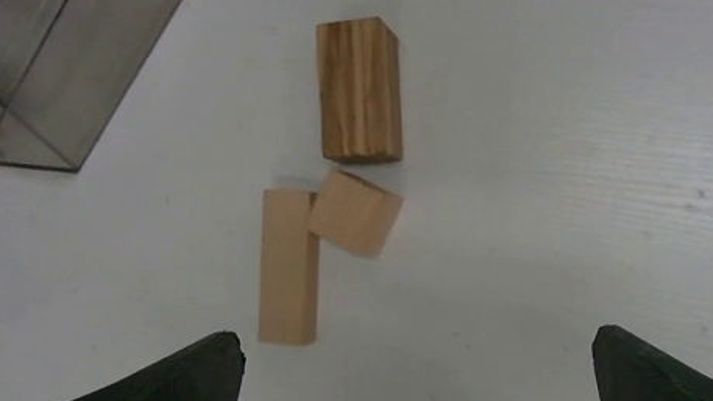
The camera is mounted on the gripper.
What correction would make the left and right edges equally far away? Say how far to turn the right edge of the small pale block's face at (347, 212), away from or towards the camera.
Turn it away from the camera by 22°.
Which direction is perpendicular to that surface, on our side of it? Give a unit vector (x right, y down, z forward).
(-0.37, -0.05, -0.93)
